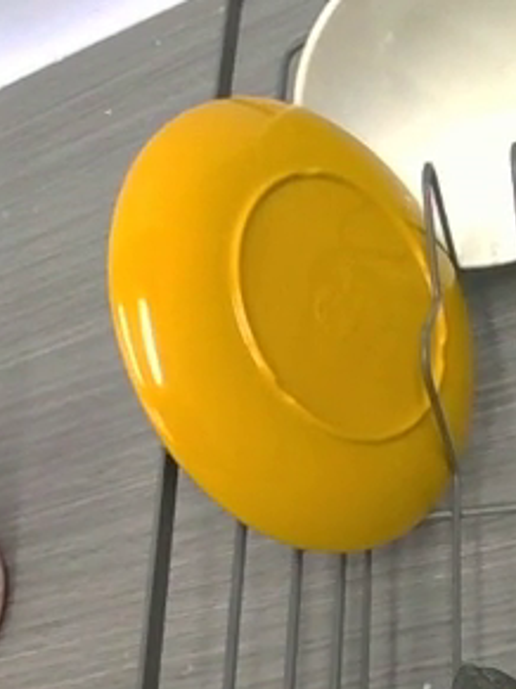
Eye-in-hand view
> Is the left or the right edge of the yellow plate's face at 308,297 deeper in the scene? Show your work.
Normal (right, down, forward): [0.60, -0.30, -0.74]
Result: Right
